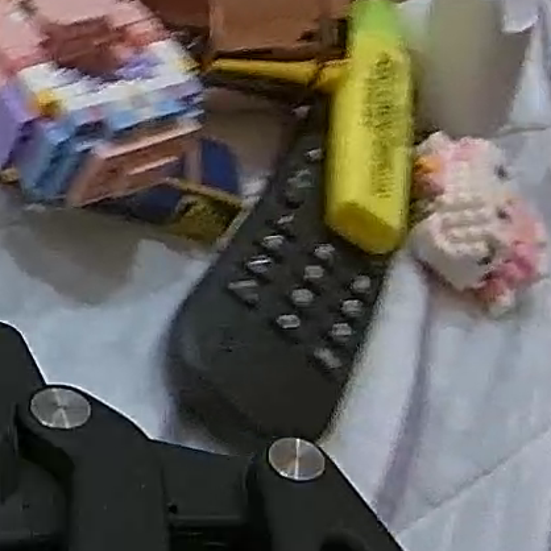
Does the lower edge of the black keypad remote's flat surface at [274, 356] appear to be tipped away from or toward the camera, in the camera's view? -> toward
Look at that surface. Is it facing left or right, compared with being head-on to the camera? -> right
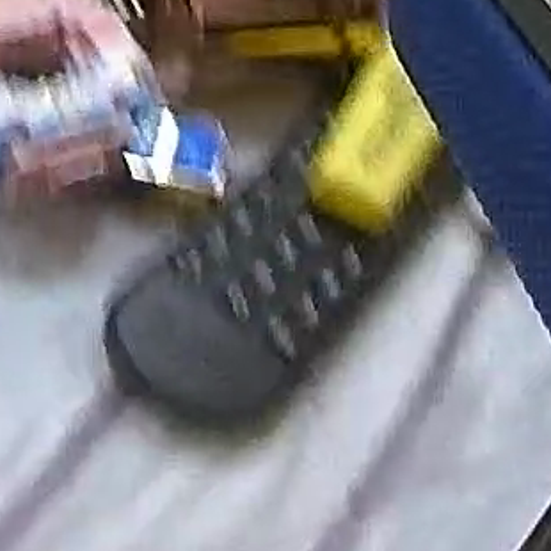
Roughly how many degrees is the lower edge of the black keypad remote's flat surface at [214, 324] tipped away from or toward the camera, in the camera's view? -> 26 deg toward
